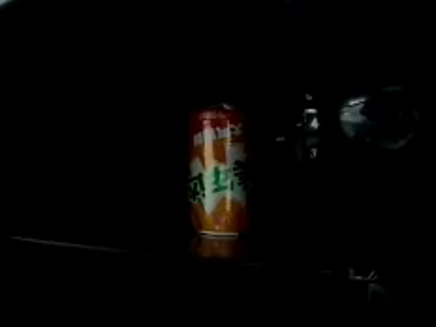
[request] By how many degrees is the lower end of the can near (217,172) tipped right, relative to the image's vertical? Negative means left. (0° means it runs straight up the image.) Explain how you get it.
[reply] Ends: lower (217,236); upper (213,106)
Result: 2
